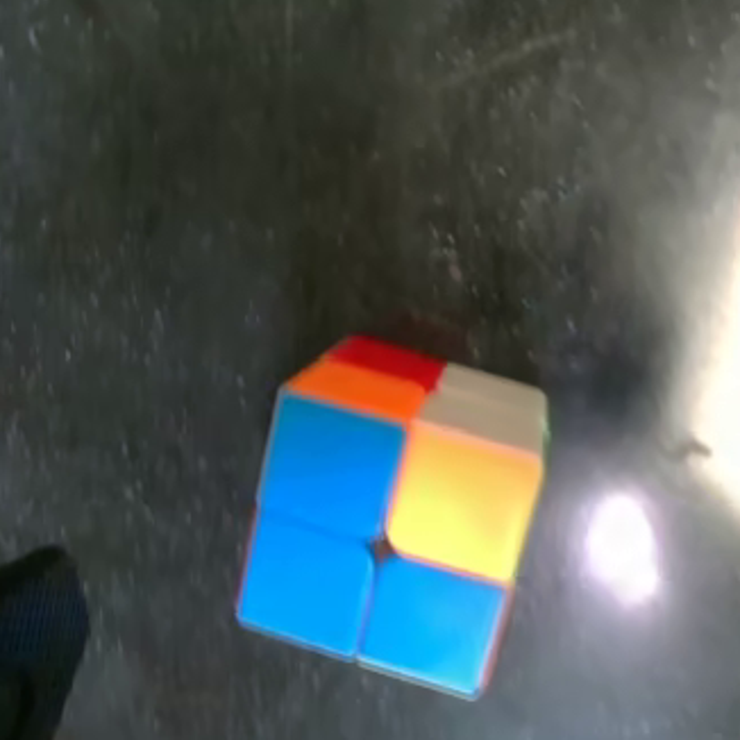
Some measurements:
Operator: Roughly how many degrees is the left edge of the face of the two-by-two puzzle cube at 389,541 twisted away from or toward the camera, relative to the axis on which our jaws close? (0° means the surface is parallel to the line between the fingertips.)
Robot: away by 6 deg
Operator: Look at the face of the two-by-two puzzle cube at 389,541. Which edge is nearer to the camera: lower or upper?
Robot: upper
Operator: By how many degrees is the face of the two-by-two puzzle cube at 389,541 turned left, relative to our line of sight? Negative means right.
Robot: 11
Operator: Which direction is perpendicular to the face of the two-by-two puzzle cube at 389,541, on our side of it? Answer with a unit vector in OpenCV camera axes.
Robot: (-0.21, 0.17, -0.96)
